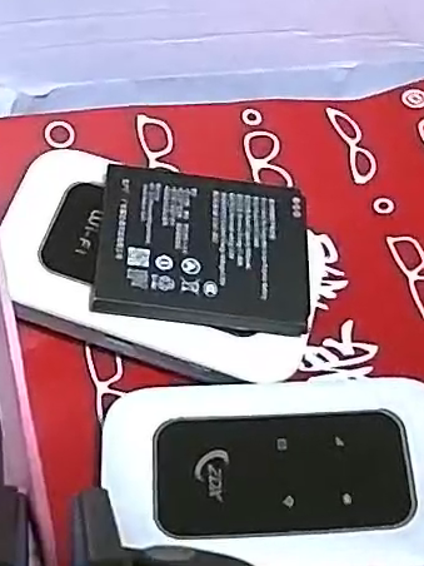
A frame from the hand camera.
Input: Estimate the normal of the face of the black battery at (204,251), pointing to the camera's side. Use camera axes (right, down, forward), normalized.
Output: x=0.16, y=-0.55, z=-0.82
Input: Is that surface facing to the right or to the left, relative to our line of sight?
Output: right
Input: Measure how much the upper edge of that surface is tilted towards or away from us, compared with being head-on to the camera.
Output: 36° away
